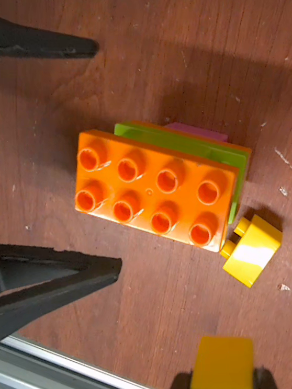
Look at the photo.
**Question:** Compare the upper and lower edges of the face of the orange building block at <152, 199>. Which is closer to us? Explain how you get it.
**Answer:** Normal (right, down, forward): (-0.40, 0.25, -0.88)
Result: upper

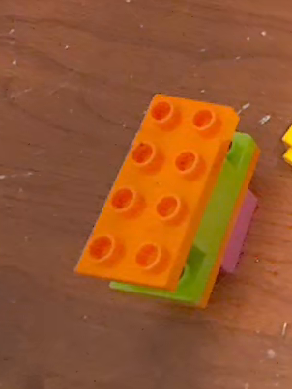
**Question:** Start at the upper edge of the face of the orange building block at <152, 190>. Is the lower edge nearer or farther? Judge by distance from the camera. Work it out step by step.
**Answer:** Normal (right, down, forward): (-0.30, -0.27, -0.91)
Result: nearer

